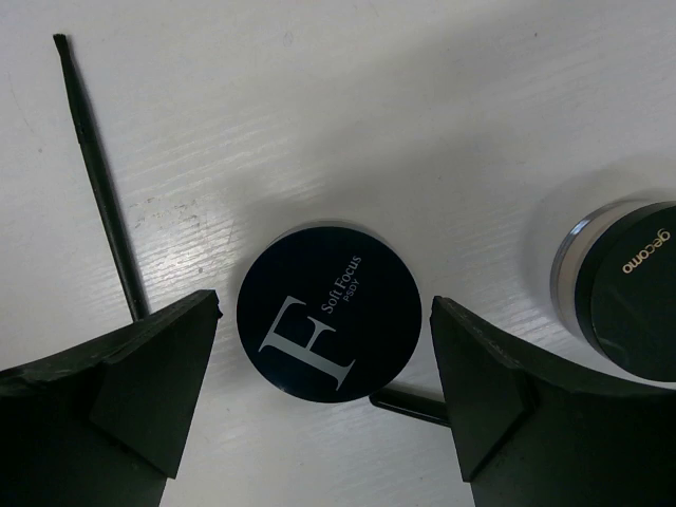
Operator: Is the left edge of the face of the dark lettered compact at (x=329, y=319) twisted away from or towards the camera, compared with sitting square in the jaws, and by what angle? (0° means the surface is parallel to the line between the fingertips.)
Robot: 1 deg towards the camera
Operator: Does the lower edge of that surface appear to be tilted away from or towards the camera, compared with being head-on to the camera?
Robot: Away from the camera
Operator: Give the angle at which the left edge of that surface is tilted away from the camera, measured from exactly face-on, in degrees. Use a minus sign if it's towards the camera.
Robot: 1
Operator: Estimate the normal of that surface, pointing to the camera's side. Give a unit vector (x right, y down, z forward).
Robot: x=0.00, y=0.18, z=-0.98
